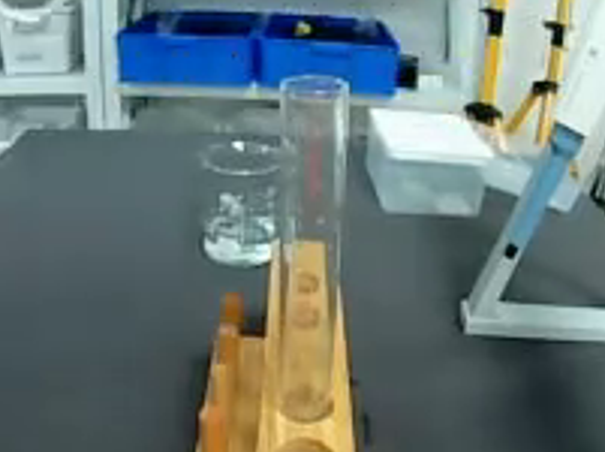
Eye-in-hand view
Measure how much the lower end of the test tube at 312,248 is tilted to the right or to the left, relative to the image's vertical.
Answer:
left by 2 degrees
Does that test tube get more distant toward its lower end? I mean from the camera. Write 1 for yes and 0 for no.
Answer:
1
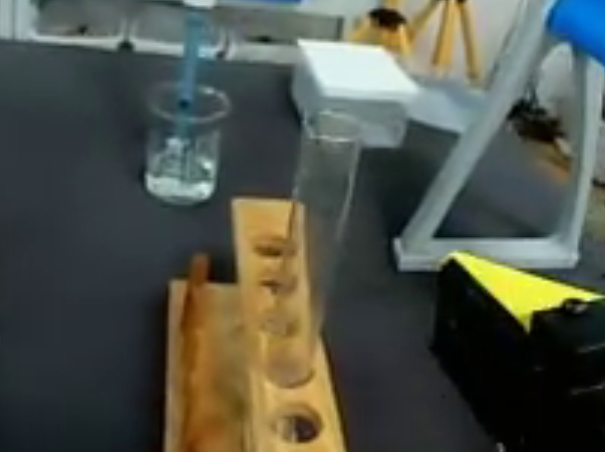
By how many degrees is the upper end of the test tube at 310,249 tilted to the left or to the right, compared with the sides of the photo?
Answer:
right by 13 degrees
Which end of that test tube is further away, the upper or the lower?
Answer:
lower
